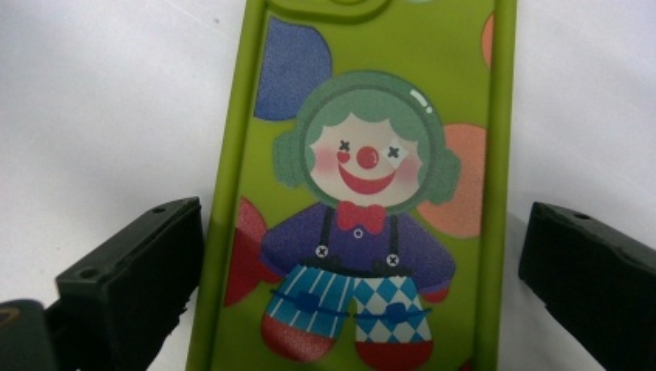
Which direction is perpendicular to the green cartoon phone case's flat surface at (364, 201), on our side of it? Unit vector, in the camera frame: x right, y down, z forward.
(-0.03, -0.12, -0.99)
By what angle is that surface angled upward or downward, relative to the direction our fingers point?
upward by 25°
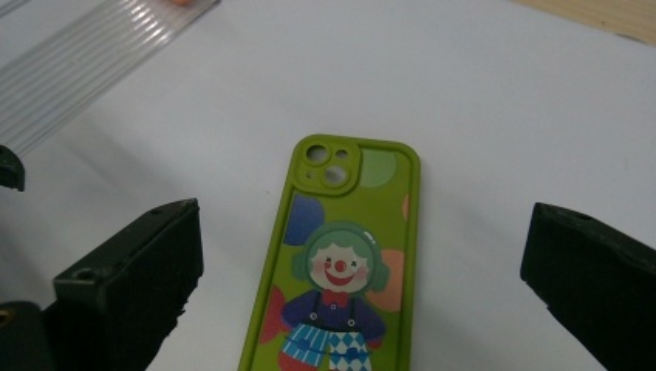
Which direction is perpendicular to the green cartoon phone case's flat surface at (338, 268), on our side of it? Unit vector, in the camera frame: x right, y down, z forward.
(-0.09, -0.45, -0.89)
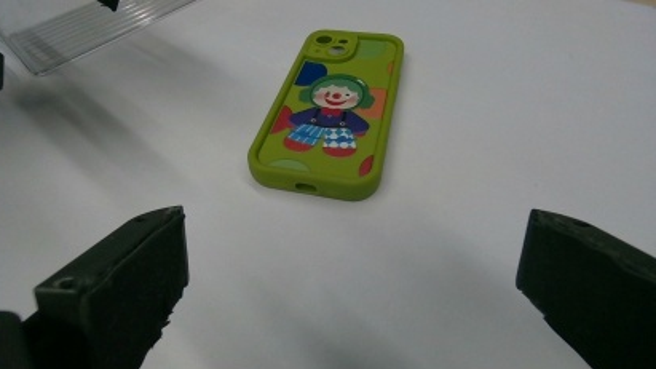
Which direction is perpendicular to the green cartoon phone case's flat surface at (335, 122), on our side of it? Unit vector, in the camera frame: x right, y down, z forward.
(-0.05, -0.62, -0.78)
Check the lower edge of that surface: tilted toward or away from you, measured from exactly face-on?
toward me
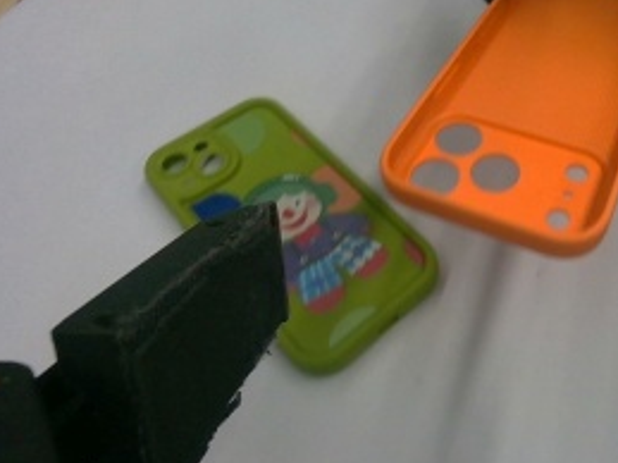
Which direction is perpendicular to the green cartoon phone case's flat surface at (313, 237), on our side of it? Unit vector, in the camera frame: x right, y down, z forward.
(-0.21, -0.52, -0.83)
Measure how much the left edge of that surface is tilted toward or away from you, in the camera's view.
away from me by 14°
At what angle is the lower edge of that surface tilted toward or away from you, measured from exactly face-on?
toward me by 31°
